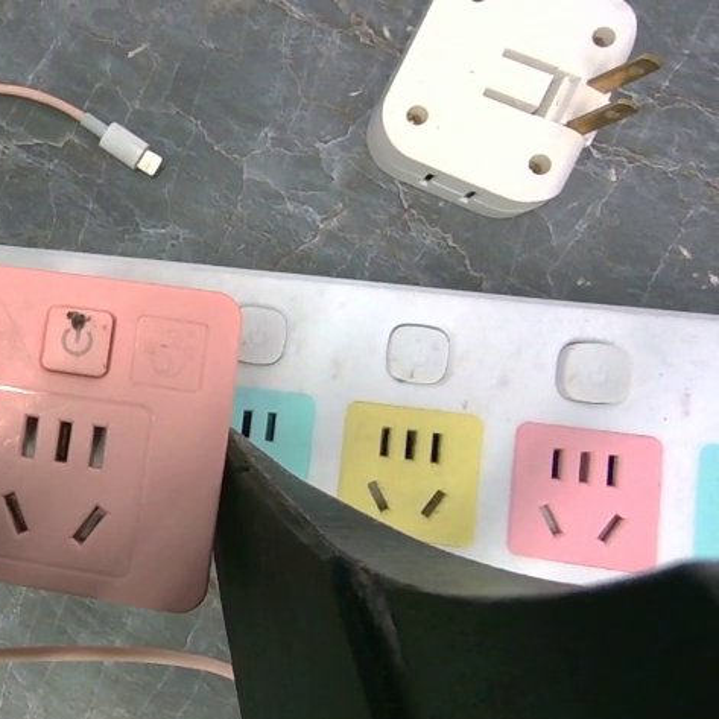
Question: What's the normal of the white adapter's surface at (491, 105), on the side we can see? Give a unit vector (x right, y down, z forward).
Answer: [0.28, -0.07, -0.96]

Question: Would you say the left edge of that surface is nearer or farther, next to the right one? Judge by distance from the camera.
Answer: Nearer.

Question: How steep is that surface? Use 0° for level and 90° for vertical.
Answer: 0°.

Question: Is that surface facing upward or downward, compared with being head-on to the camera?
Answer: Up.

